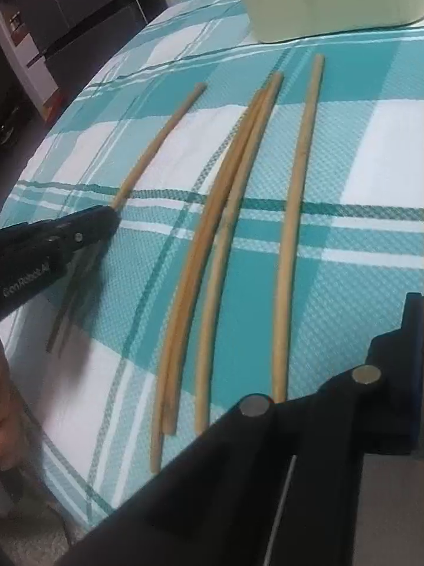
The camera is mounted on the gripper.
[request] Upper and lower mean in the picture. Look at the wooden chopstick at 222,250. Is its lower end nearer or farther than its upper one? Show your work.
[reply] Ends: lower 199,433; upper 279,72
Axis, upper to lower (right, down, forward): x=-0.21, y=0.91, z=-0.36
Result: nearer
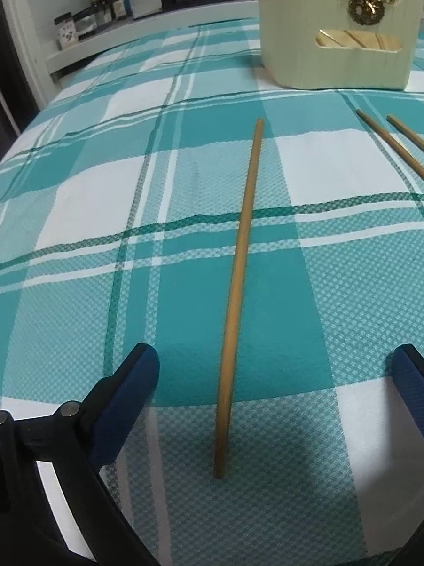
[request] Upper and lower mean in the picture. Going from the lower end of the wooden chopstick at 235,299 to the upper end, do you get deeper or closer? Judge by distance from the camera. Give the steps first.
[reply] Ends: upper 261,118; lower 218,478
Axis, lower to upper (right, down, forward): x=0.15, y=-0.86, z=0.48
Result: deeper
